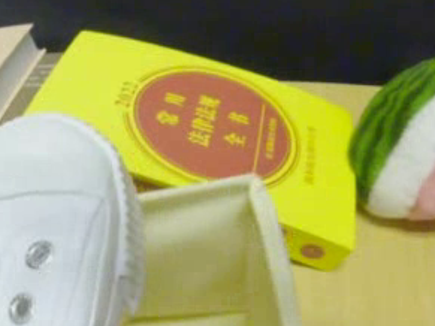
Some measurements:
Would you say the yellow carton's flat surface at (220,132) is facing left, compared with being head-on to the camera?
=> No.
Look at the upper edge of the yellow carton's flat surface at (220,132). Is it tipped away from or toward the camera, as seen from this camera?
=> Away.
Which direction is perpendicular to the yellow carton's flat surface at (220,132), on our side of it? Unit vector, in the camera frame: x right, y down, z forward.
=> [0.26, -0.62, -0.74]
